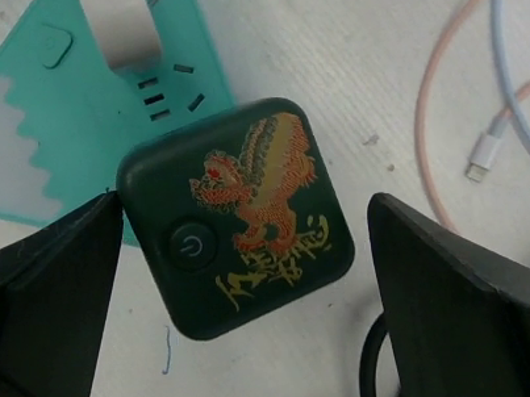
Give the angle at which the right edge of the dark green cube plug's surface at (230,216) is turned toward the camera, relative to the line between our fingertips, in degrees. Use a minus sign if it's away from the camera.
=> -8
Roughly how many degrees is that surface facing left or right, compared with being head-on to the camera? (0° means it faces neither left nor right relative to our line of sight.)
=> right by 6 deg
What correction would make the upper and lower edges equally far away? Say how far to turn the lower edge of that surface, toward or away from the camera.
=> turn it toward the camera by 9 deg
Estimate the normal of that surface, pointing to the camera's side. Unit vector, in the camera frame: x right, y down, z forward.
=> x=0.16, y=0.11, z=-0.98
